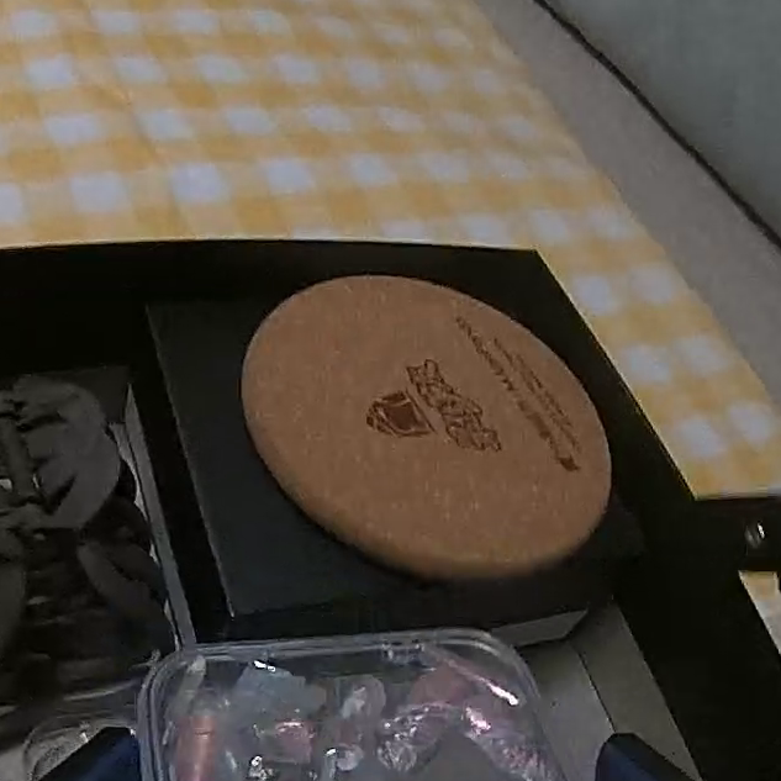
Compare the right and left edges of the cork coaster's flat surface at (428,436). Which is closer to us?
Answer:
left
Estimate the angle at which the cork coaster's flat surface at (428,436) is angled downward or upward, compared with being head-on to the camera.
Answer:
up by 42 degrees
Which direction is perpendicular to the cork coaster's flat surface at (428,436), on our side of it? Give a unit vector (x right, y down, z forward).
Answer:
x=0.32, y=-0.66, z=-0.68
